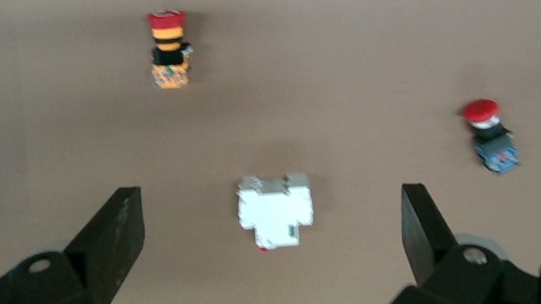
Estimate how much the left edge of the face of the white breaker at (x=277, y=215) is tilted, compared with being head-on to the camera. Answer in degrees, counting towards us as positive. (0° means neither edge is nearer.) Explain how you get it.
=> Normal (right, down, forward): x=-0.01, y=0.40, z=-0.92
Result: 1
